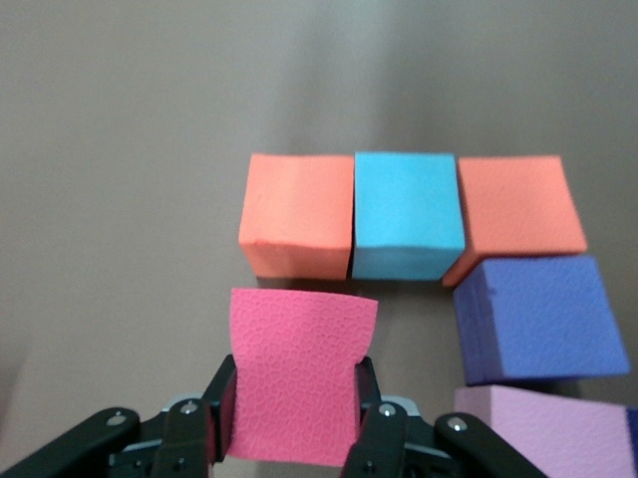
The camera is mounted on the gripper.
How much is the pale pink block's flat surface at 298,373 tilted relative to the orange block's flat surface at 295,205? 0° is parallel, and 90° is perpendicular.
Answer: 3°
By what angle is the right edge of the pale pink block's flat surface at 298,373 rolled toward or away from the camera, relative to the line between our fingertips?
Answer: 2° away
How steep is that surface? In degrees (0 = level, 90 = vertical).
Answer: 4°
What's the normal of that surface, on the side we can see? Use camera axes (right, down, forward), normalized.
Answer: x=0.02, y=-0.37, z=-0.93
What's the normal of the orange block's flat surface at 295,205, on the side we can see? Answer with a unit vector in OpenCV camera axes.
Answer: x=-0.02, y=-0.41, z=-0.91
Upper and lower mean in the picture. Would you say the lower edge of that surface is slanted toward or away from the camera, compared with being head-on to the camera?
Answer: toward
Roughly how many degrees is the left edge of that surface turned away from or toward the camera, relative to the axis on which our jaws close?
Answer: 0°
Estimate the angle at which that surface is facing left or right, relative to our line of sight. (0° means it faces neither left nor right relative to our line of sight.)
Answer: 5° left
